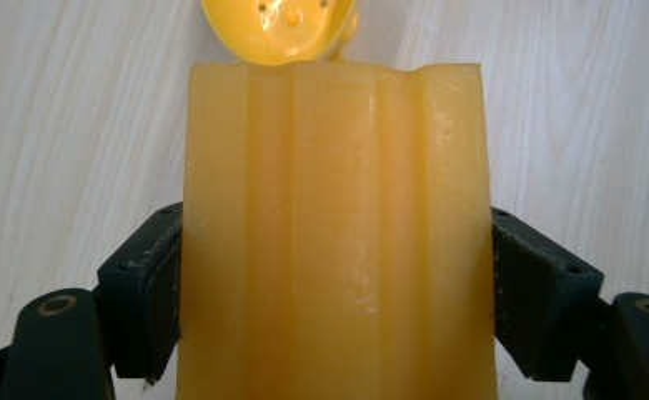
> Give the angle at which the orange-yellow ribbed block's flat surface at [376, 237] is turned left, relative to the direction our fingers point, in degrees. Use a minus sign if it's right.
-4
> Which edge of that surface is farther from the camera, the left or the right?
the right edge
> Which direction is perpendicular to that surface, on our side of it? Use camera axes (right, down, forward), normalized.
(0.14, -0.04, -0.99)
